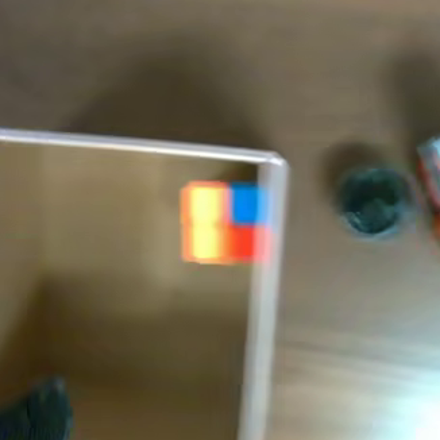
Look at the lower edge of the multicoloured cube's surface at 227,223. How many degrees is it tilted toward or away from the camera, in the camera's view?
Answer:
5° away
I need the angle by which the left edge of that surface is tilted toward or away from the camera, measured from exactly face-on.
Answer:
11° away
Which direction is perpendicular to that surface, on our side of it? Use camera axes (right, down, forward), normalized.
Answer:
(-0.21, 0.08, -0.97)
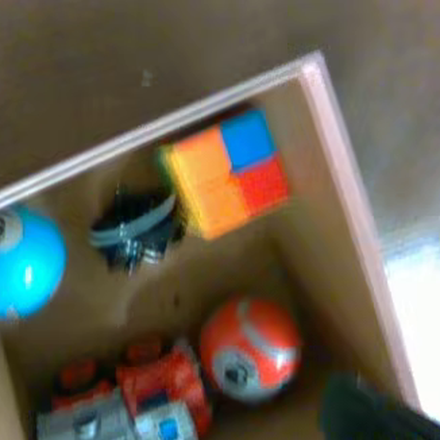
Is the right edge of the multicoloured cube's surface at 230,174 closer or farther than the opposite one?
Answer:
Farther
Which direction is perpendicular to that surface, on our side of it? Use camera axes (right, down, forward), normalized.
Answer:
(0.33, 0.13, -0.94)
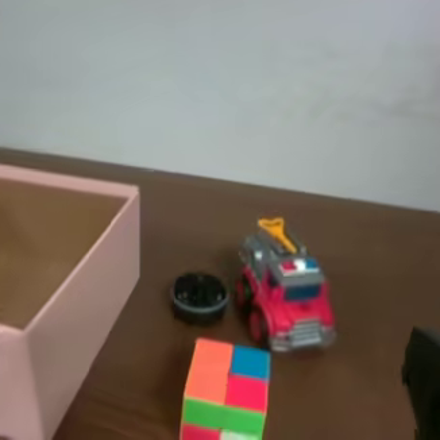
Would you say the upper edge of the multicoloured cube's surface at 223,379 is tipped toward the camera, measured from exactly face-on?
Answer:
Nope
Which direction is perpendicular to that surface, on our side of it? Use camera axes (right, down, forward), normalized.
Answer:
(0.08, -0.84, -0.54)
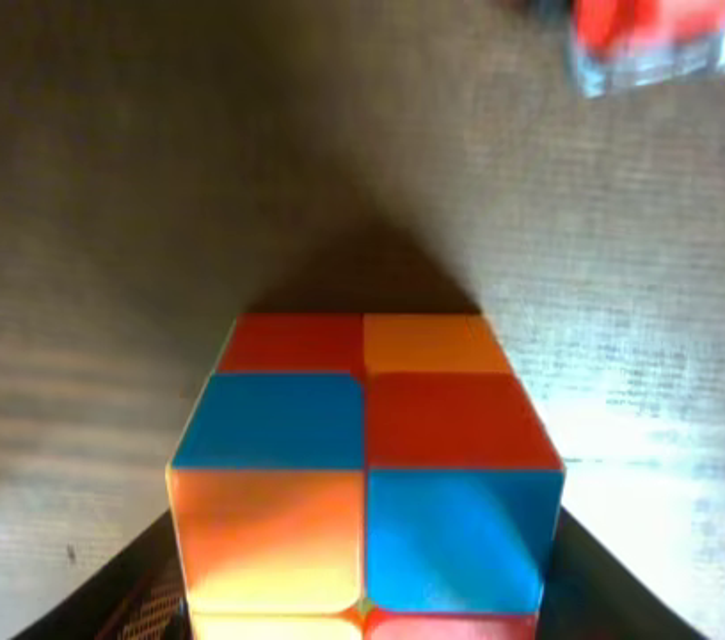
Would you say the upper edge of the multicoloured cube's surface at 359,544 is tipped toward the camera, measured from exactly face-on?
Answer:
Yep
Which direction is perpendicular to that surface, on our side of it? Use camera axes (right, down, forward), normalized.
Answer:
(0.01, 0.37, -0.93)
